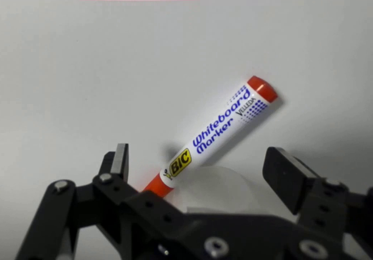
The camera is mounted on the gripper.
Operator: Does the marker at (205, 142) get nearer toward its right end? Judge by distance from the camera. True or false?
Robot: true
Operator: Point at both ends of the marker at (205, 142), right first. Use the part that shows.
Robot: (269, 84) and (148, 194)
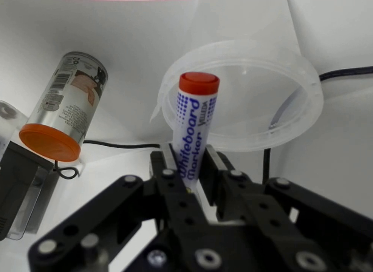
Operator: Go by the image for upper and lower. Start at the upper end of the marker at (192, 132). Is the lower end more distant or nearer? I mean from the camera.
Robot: more distant
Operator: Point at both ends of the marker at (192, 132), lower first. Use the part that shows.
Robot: (185, 191) and (199, 72)
